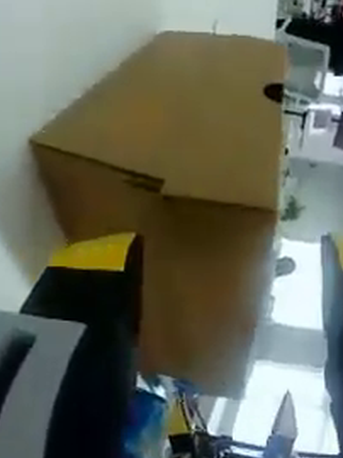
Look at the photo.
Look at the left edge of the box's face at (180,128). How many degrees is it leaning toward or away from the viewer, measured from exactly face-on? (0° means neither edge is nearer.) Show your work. Normal (right, down, forward): x=-0.11, y=-0.63, z=-0.77
Result: Away from the viewer by 8°.
